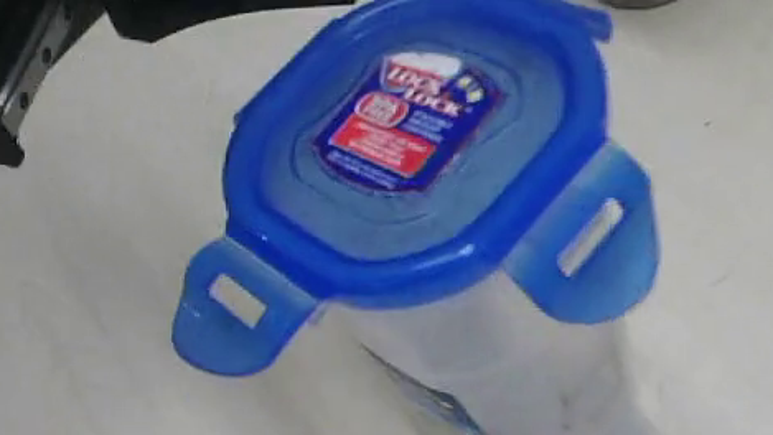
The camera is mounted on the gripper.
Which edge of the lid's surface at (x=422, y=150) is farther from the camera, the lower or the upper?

upper

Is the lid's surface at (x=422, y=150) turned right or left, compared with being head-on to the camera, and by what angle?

13 deg left

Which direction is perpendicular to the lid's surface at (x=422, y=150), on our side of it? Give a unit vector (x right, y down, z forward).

x=-0.21, y=-0.59, z=-0.78

